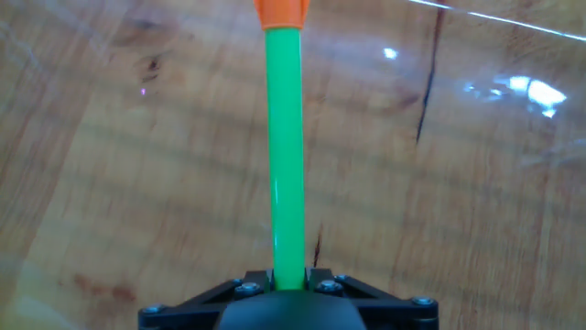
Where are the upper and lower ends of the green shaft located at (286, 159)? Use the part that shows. (283, 28) and (290, 289)
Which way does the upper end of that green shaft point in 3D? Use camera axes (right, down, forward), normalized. (-0.03, -1.00, -0.08)
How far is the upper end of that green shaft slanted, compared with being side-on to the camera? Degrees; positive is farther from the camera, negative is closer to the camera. -4
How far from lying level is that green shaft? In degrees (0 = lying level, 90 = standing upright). 17°
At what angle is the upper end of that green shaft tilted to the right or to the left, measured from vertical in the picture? to the left by 2°
